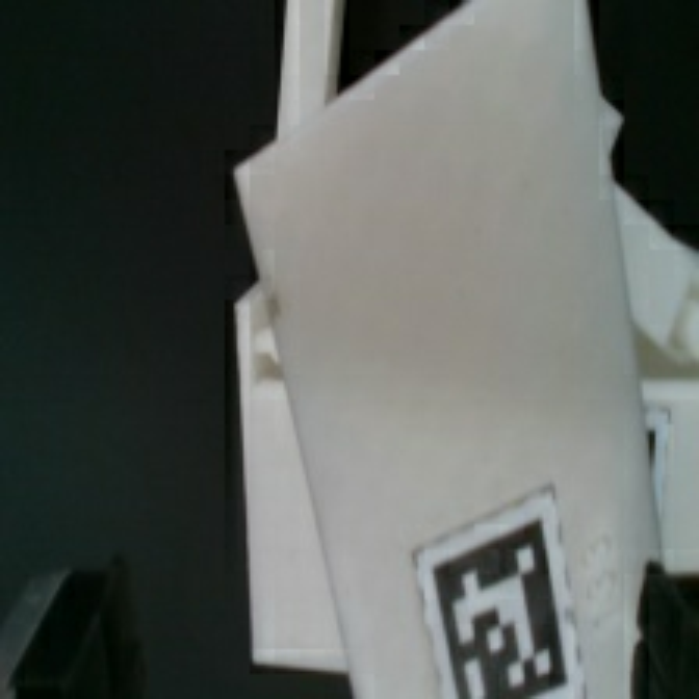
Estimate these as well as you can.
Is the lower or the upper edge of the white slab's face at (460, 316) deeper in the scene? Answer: The lower edge
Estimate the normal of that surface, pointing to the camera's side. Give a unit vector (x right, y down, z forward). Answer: (-0.10, 0.30, -0.95)
